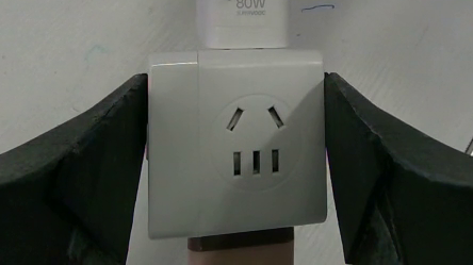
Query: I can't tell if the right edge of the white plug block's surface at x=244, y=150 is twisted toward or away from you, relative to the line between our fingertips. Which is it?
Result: Away from me
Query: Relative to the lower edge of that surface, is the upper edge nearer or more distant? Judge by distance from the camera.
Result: Nearer
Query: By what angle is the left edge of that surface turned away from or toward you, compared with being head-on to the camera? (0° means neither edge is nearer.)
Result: 10° toward me
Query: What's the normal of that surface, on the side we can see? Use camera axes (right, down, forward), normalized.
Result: [0.14, 0.19, -0.97]
